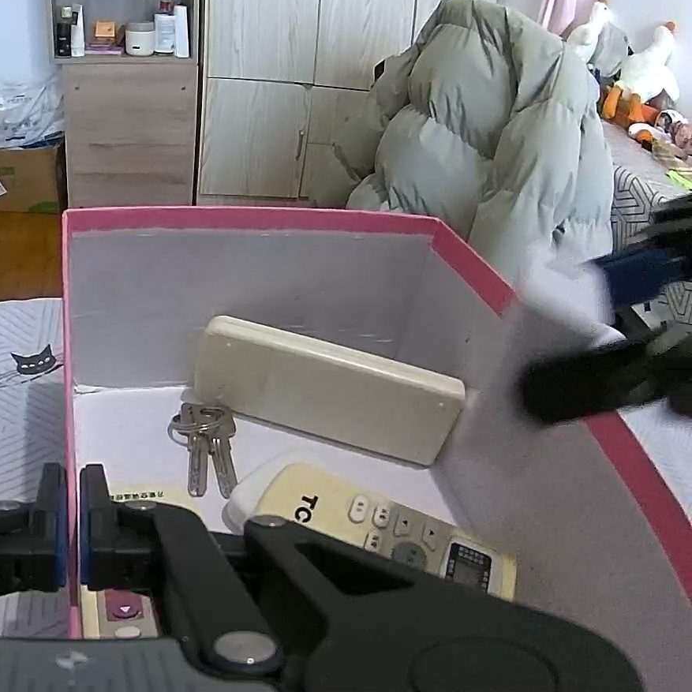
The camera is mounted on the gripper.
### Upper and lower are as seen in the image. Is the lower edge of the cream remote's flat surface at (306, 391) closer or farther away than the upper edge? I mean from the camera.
farther away

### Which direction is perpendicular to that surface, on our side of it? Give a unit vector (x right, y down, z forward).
(-0.07, 0.54, -0.84)

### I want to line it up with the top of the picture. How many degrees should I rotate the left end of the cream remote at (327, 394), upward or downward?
turn it 17 deg down

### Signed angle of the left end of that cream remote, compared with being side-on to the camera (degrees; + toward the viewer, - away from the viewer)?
6

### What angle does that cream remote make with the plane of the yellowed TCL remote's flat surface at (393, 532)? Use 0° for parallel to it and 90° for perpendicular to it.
0 deg

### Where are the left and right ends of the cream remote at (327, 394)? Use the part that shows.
(197, 355) and (455, 433)

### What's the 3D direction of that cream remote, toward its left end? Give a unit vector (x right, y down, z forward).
(-0.96, -0.27, -0.10)

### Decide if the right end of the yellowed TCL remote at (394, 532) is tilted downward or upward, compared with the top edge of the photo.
down

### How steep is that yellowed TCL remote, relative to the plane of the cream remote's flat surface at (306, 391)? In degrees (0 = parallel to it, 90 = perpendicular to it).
8 deg

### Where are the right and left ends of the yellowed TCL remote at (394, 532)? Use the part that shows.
(518, 584) and (267, 478)

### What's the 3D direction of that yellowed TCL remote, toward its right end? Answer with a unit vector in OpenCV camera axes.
(0.94, 0.35, -0.01)

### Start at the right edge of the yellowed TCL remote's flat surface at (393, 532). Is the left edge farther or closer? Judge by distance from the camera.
closer

